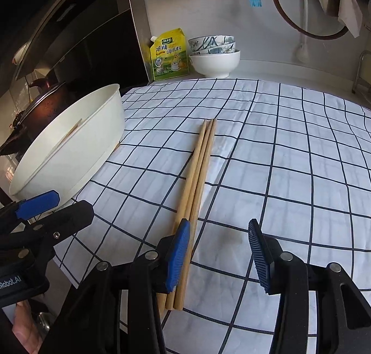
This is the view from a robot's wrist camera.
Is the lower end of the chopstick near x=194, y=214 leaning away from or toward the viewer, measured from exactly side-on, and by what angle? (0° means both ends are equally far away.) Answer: 34° toward
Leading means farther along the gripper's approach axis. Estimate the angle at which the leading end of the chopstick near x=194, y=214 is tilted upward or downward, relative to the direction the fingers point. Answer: 41° up
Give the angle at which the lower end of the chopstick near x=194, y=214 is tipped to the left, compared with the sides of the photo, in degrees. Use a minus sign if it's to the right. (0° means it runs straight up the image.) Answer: 11
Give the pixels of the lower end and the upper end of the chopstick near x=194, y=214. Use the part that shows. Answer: x=179, y=310 and x=215, y=118
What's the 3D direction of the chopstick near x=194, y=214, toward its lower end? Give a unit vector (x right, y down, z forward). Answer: [-0.22, 0.79, -0.57]
